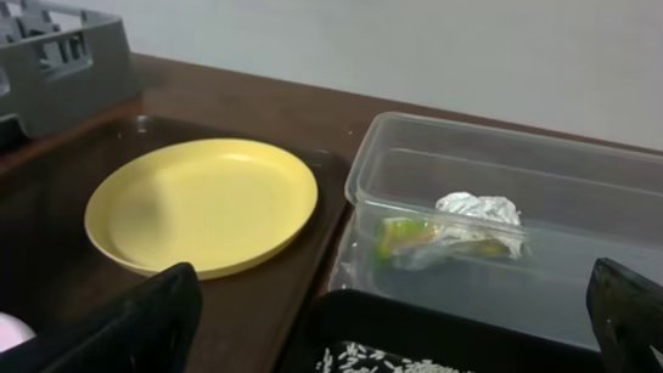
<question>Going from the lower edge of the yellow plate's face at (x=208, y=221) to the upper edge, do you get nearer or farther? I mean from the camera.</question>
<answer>farther</answer>
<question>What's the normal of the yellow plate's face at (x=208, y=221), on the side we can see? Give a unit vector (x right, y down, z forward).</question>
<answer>[0.05, -0.80, -0.60]</answer>
